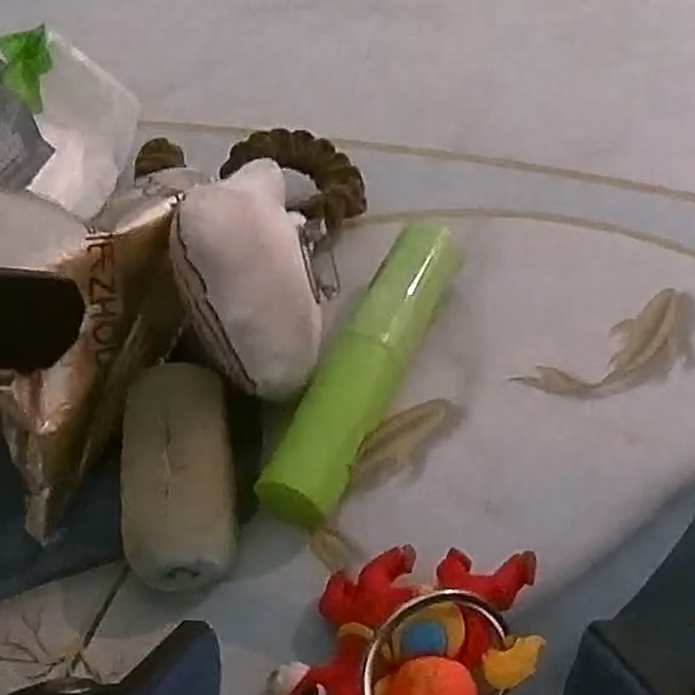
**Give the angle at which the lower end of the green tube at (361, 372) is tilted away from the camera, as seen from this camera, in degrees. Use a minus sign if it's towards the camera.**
-36

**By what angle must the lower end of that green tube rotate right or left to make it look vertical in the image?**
turn it right by 29 deg

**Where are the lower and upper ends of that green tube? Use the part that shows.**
(279, 518) and (444, 227)

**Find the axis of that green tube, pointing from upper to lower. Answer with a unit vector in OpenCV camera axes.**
x=-0.41, y=0.70, z=-0.58

